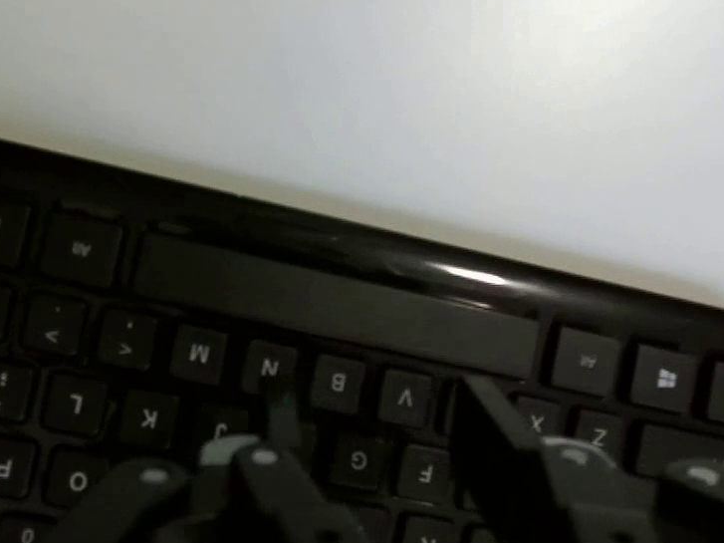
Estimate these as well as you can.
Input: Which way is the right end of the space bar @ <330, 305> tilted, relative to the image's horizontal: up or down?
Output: Down
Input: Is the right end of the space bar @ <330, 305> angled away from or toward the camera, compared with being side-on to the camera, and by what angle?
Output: 14° away from the camera
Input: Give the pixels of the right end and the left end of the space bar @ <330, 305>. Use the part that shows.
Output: <536, 352> and <137, 262>
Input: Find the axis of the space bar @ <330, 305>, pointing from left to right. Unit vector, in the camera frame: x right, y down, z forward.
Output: x=0.94, y=0.23, z=0.25
